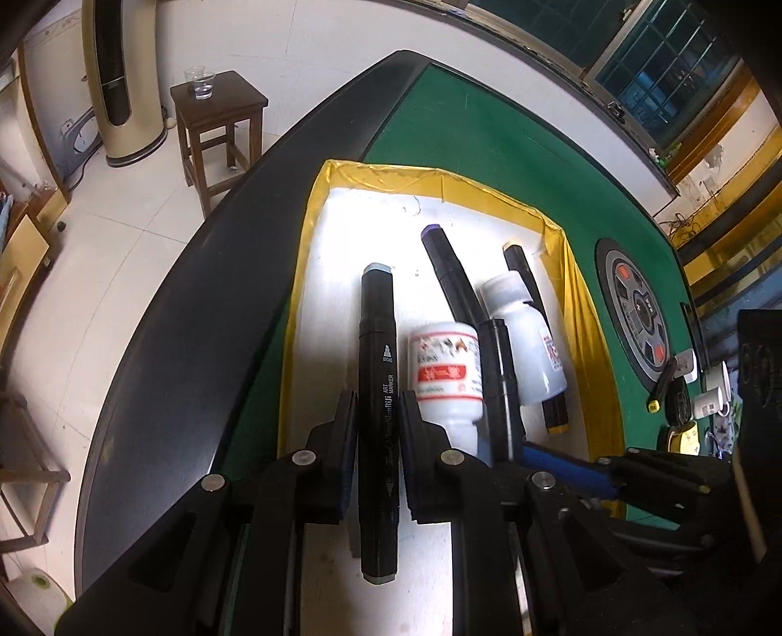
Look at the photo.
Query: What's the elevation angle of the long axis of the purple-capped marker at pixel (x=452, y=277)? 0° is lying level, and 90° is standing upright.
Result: 3 degrees.
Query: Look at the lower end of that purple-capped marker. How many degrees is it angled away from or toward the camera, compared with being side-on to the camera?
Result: Toward by 24 degrees.
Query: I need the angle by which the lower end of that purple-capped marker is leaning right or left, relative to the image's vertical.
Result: Right by 25 degrees.
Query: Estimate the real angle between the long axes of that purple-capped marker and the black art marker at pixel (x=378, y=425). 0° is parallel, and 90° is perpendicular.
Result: 17 degrees.
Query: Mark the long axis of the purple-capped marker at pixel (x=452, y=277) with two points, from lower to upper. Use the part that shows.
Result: (x=475, y=329) and (x=427, y=226)
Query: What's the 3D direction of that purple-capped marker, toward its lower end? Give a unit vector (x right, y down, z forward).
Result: x=0.31, y=0.88, z=-0.35
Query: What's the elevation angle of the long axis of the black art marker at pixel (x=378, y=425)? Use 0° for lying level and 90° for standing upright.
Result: 2 degrees.
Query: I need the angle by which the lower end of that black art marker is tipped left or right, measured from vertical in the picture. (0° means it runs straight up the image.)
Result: 0 degrees.
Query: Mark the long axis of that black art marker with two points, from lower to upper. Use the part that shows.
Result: (x=378, y=584) and (x=377, y=263)
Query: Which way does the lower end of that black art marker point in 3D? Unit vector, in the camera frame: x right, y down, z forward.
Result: x=0.02, y=0.90, z=-0.44
